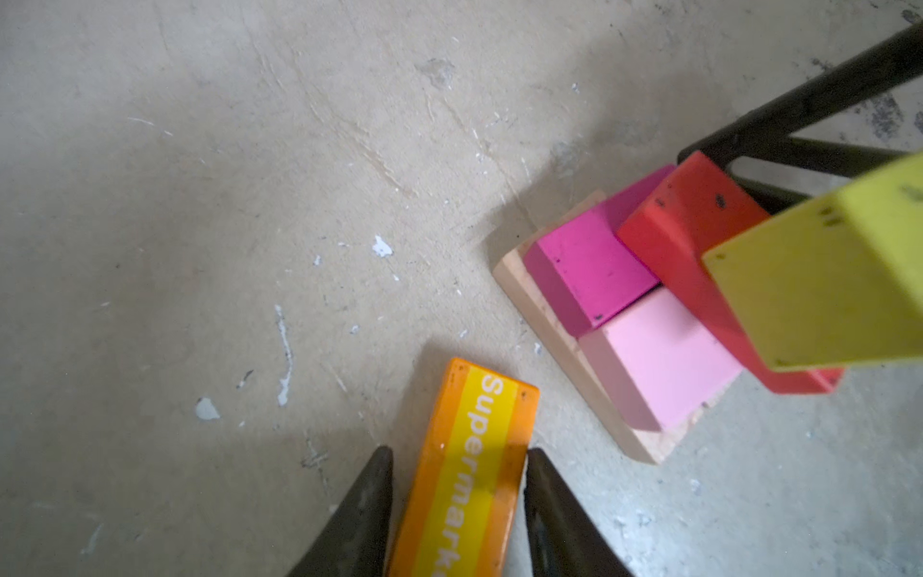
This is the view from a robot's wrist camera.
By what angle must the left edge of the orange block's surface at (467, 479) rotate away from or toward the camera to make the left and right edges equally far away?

Turn it away from the camera by 7 degrees

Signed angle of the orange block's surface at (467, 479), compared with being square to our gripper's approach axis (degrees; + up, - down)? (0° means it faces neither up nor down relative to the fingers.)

45

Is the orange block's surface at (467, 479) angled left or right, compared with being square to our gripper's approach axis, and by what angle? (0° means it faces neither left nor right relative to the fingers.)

Right by 7 degrees

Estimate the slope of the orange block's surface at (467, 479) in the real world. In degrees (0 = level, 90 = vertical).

2 degrees

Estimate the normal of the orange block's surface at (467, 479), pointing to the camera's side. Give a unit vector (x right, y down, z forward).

[0.10, -0.30, -0.95]

